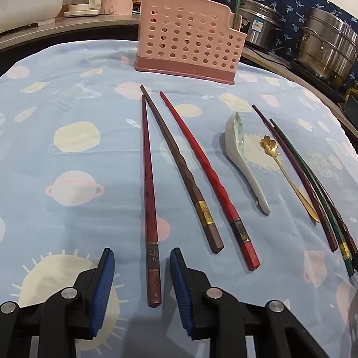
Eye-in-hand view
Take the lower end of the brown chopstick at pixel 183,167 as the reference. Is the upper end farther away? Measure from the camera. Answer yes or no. yes
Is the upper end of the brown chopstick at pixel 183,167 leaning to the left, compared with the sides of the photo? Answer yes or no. yes
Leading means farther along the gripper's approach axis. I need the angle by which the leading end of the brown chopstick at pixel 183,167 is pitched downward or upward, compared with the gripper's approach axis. 40° upward
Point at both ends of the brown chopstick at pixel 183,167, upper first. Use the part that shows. 140,85 and 219,252
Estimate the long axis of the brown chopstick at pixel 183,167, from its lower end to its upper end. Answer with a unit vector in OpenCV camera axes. [-0.32, -0.75, 0.58]
